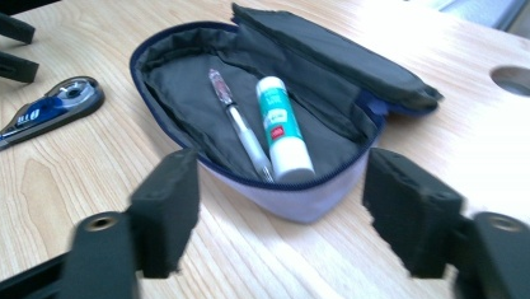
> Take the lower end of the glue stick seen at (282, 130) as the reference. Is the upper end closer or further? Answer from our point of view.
Further
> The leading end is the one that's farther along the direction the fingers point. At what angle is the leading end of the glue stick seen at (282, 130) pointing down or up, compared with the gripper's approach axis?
32 degrees up
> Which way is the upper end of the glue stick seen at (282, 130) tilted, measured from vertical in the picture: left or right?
Left
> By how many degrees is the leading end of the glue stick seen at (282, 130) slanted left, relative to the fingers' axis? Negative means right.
9
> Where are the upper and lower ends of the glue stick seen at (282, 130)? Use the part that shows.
(268, 76) and (296, 183)
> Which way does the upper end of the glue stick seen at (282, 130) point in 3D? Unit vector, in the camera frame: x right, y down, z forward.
[-0.14, -0.75, 0.64]
